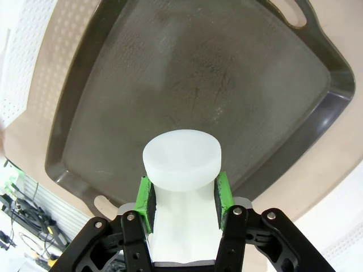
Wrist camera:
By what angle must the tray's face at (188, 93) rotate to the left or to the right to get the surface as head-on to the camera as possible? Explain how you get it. Normal (right, down, forward): [-0.10, 0.48, -0.87]
Result: Turn it 4° to the right.
